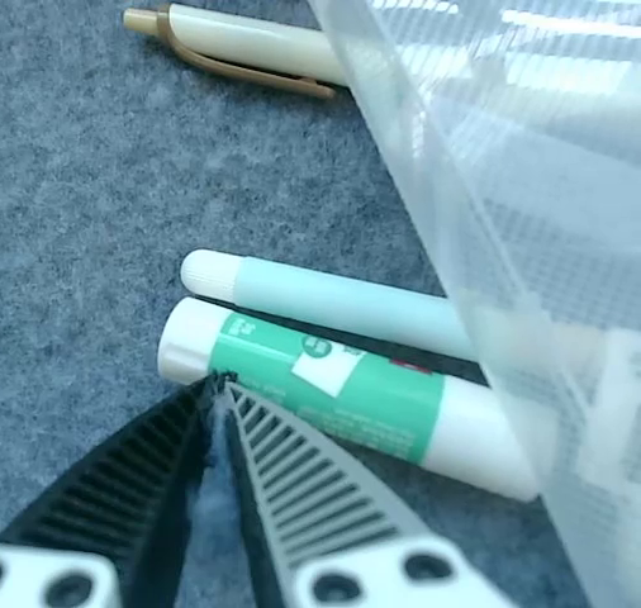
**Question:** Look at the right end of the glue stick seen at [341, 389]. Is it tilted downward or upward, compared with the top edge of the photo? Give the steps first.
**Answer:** Ends: right [545, 470]; left [167, 320]
Result: Downward

